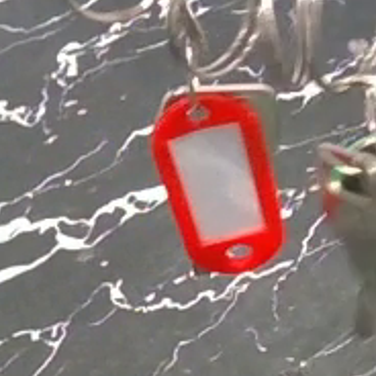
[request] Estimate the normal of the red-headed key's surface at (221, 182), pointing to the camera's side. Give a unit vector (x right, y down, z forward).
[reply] [-0.02, 0.47, -0.88]
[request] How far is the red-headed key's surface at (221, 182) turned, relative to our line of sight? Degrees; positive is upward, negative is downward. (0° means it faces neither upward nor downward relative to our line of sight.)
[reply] -28
